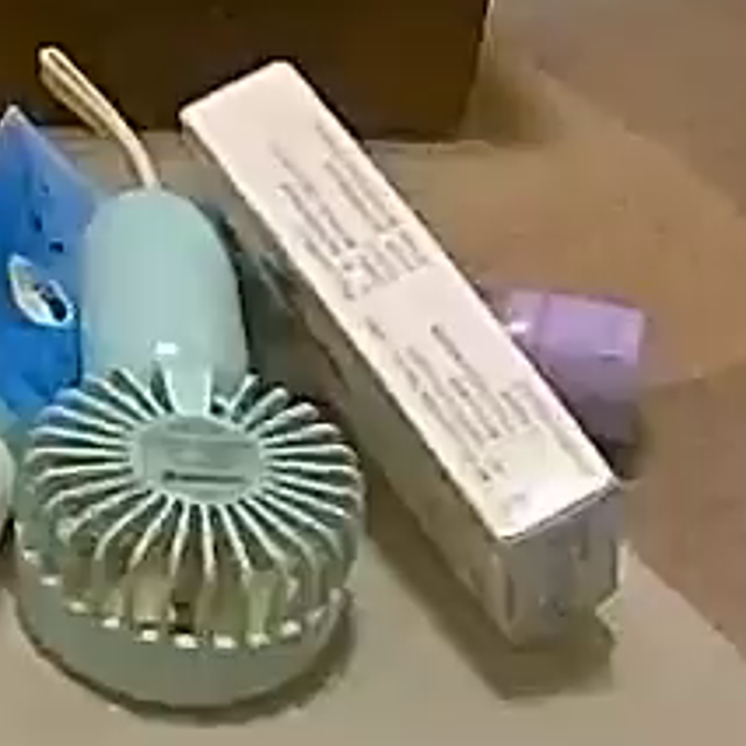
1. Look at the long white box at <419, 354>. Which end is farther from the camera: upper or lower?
Upper.
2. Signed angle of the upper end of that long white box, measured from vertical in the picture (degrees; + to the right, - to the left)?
-33
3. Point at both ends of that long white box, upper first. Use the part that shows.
<230, 74> and <599, 638>
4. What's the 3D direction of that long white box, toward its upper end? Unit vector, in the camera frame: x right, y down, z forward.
x=-0.47, y=-0.73, z=0.51
